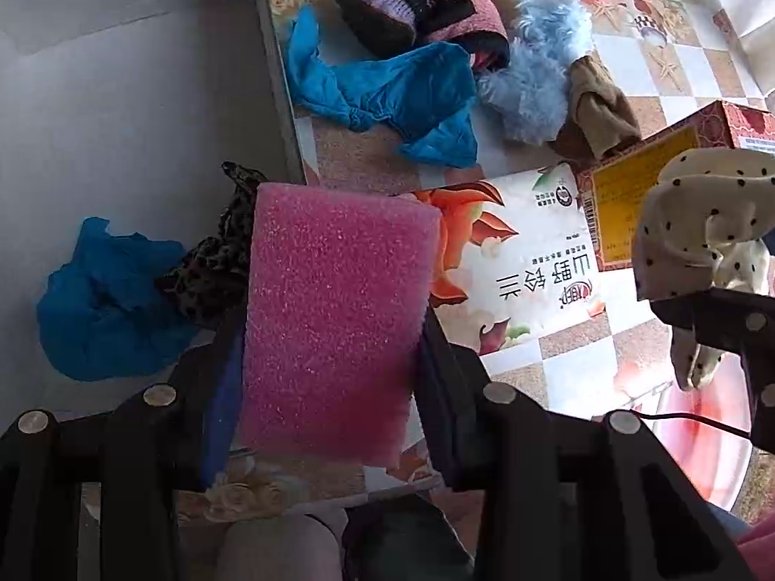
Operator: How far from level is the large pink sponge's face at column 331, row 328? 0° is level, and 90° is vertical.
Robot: 11°
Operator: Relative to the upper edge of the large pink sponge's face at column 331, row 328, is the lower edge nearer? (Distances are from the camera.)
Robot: no
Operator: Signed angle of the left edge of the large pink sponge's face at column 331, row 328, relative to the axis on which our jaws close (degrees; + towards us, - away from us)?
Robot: -2
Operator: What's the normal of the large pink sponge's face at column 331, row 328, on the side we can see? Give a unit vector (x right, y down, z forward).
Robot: x=0.11, y=0.17, z=-0.98
